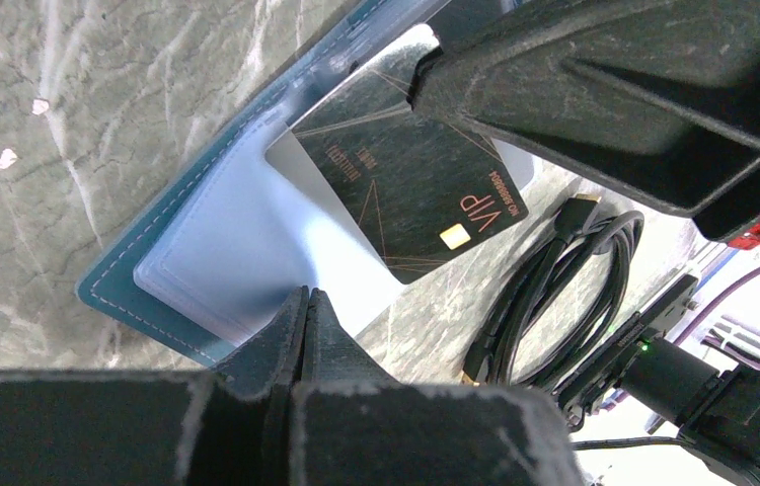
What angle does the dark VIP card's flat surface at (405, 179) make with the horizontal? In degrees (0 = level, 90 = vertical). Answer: 23°
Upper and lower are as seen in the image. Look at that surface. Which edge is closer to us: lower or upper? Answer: upper
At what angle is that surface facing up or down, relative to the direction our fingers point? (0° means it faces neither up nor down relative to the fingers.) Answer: up by 13°
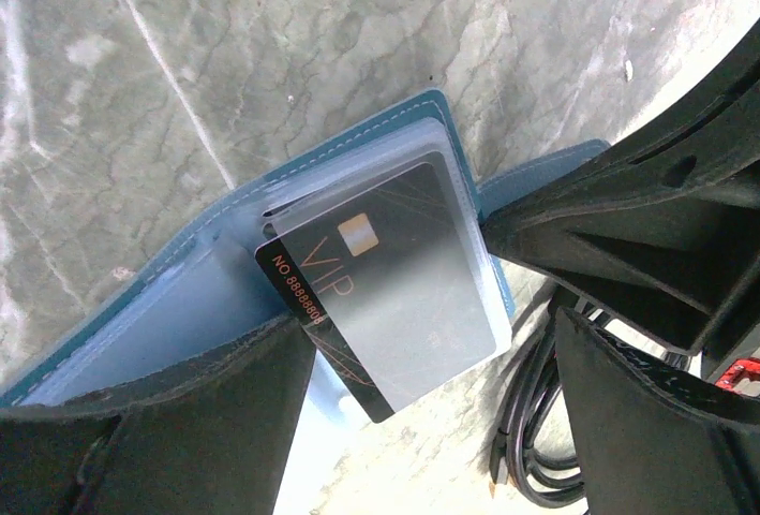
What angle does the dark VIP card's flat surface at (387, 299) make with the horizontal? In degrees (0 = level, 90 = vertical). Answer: 1°
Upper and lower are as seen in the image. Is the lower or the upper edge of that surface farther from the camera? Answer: lower
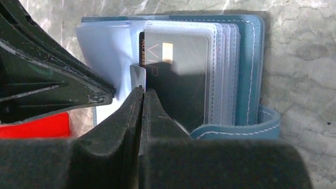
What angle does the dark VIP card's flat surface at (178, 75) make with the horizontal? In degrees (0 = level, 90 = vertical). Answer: 1°
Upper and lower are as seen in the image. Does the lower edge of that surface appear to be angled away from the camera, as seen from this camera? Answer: yes
